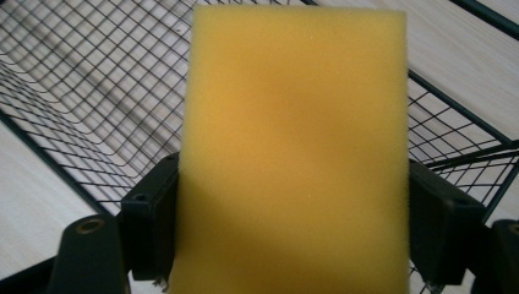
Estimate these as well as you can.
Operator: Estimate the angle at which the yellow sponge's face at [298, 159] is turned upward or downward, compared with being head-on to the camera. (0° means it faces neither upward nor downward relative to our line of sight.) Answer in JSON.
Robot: {"direction": "none", "degrees": 0}
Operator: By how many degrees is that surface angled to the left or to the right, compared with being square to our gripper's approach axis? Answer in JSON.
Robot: {"direction": "left", "degrees": 2}
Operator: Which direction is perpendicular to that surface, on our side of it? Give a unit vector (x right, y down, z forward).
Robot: [-0.02, -0.04, -1.00]
